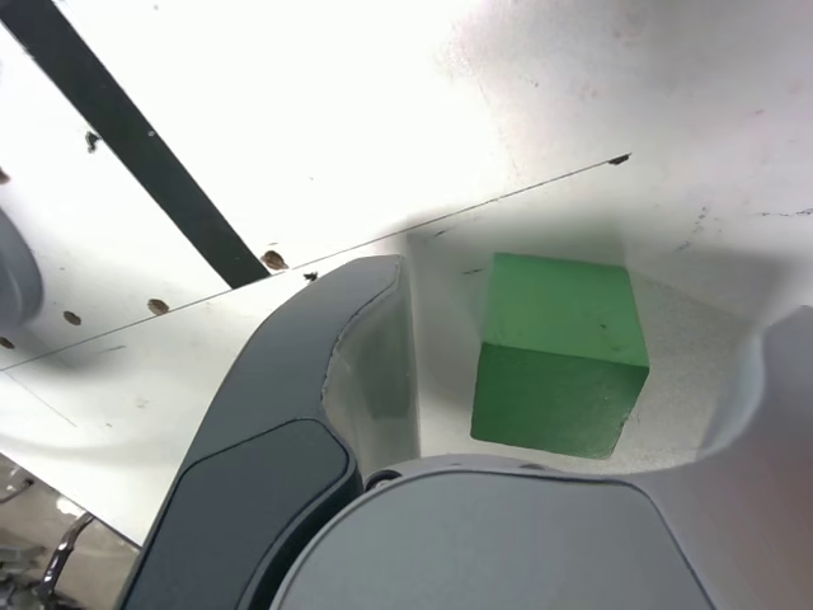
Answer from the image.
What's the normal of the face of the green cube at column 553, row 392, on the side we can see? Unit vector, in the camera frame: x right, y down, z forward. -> (-0.19, 0.53, -0.83)
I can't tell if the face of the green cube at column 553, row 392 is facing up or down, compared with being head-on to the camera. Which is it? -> down
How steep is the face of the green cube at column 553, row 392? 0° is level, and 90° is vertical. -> 8°
